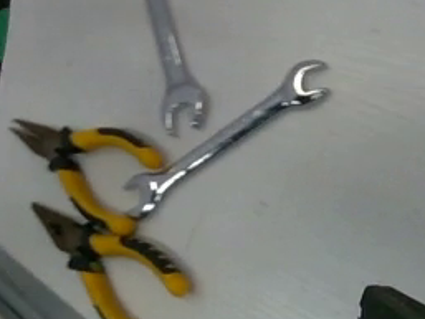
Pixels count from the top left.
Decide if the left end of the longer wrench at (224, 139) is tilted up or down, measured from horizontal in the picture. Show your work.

Ends: left (124, 206); right (328, 68)
Result: down

